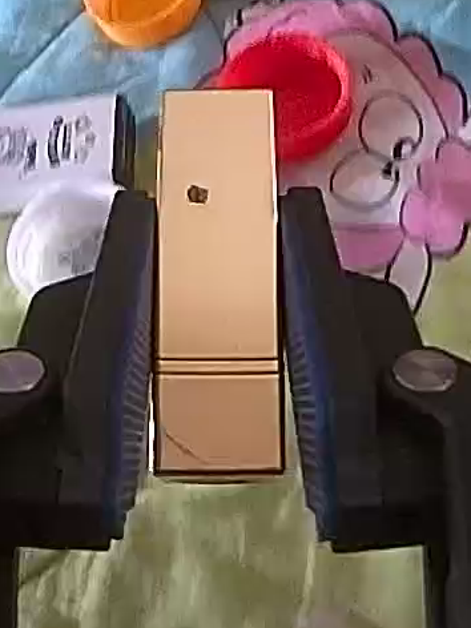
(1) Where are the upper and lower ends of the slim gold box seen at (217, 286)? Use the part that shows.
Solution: (216, 89) and (219, 480)
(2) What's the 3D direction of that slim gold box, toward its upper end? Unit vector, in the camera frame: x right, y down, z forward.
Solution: (-0.01, -0.96, 0.29)
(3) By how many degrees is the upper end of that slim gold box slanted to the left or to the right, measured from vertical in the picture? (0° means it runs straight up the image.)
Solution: 0 deg
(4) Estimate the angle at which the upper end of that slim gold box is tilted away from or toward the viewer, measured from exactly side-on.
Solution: away from the viewer by 20 deg
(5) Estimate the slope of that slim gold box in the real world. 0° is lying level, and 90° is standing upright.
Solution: 5 deg
